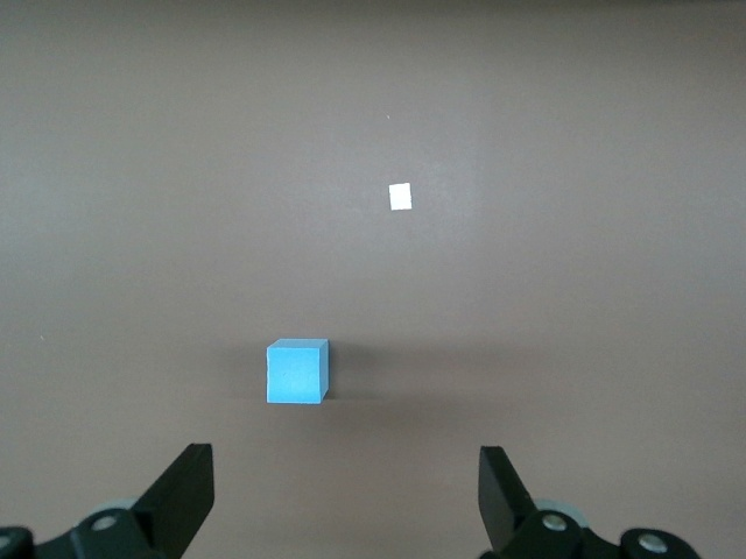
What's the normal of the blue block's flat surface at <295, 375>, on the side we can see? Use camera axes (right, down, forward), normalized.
(-0.04, 0.03, -1.00)

